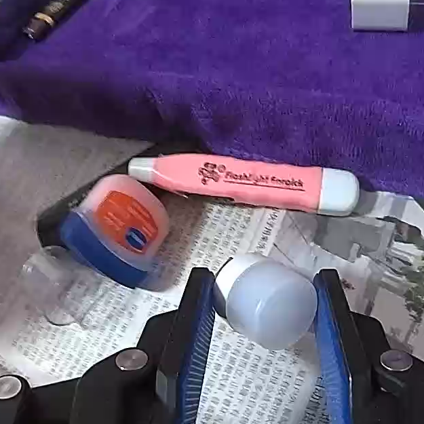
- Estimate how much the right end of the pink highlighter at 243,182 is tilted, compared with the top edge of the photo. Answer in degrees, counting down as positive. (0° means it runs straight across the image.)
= 7
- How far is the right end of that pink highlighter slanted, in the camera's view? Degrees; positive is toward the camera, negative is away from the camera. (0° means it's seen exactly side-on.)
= 10
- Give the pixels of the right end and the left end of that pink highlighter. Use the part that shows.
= 358,197 and 128,166
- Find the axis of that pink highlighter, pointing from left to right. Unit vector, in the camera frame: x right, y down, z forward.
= (0.96, 0.14, -0.23)
